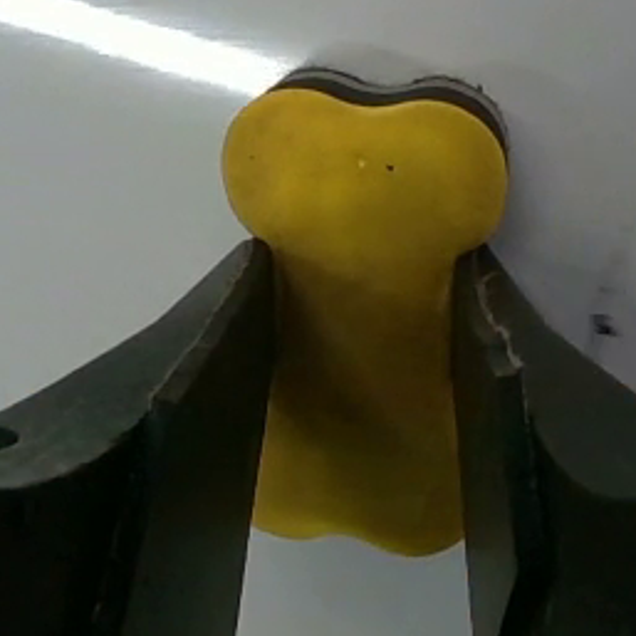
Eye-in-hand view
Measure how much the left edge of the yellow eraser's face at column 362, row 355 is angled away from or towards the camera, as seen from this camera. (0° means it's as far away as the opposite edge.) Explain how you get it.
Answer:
Normal (right, down, forward): x=-0.18, y=0.44, z=-0.88
Result: 9 degrees away
